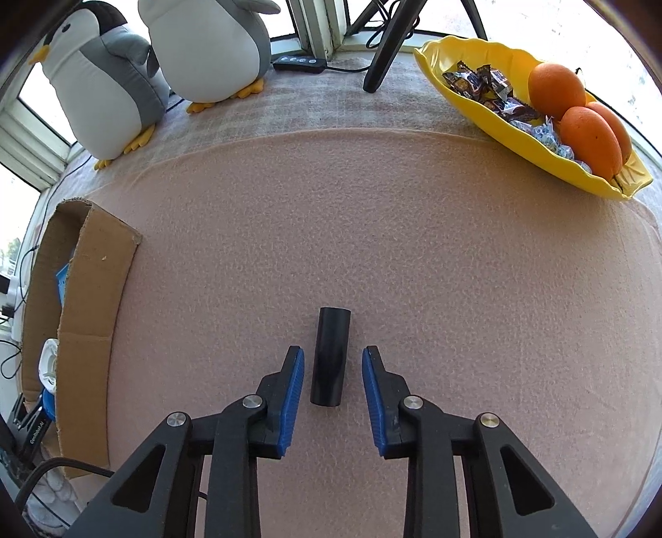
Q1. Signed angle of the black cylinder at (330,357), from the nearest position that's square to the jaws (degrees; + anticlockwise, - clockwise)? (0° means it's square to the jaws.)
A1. -4

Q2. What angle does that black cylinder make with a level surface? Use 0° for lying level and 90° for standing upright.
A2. 3°

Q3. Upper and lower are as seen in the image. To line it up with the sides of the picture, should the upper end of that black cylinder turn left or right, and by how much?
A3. Turn it left by 4°

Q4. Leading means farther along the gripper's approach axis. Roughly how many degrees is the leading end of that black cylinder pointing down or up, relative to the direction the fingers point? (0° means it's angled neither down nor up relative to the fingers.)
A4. Up by 64°

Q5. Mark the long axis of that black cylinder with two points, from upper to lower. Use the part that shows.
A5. (334,307) and (326,406)

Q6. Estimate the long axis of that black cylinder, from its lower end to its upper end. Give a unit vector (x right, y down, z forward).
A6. (0.07, -0.96, 0.26)

